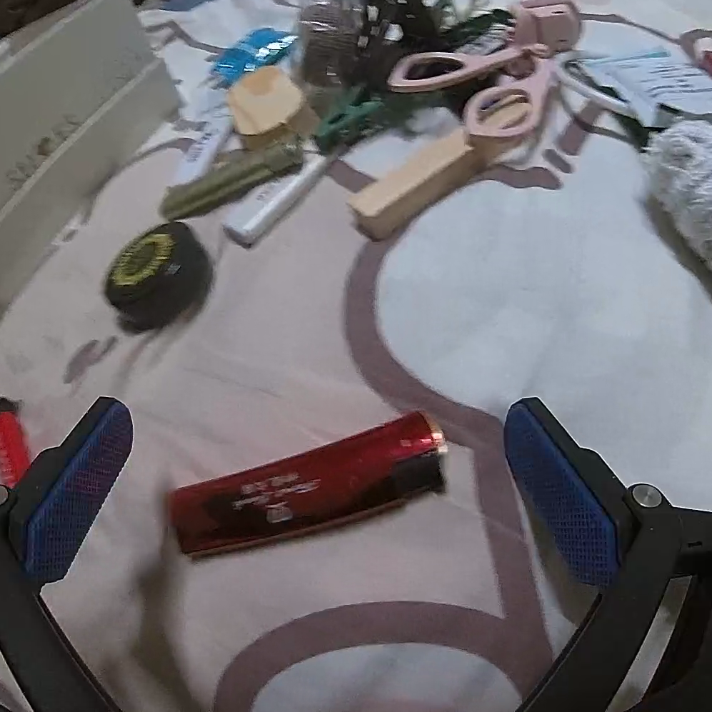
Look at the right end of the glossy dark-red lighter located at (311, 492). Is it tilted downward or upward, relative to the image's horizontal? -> upward
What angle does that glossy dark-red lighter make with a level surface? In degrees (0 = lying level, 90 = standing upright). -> 0 degrees
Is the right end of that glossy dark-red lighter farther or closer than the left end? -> closer
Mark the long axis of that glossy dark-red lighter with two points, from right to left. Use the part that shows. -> (446, 441) and (171, 530)
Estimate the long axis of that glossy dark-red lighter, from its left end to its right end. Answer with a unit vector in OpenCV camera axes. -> (0.92, -0.39, -0.07)
